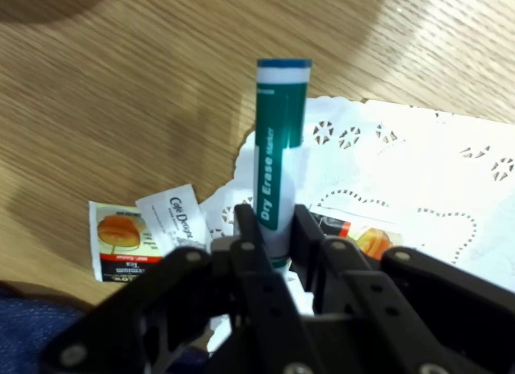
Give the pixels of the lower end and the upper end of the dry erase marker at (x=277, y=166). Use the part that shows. (x=271, y=270) and (x=284, y=59)
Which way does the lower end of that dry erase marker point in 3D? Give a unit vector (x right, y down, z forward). [-0.03, 0.90, 0.44]
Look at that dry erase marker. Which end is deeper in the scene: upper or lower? the lower end
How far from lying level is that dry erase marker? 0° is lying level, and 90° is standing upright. 1 deg
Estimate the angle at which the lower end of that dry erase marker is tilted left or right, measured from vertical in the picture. 3 deg left
